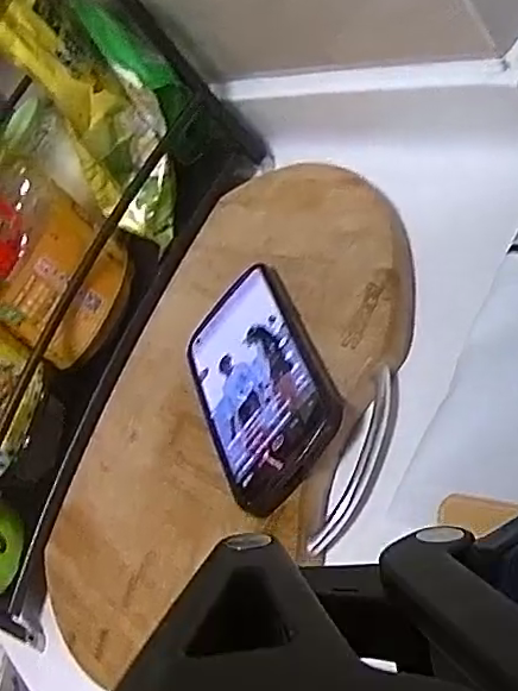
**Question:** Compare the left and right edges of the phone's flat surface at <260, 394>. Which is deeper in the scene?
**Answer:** Left.

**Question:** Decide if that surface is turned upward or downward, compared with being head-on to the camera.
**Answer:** Up.

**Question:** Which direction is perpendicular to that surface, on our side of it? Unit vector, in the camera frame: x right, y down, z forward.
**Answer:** x=-0.73, y=-0.50, z=-0.47

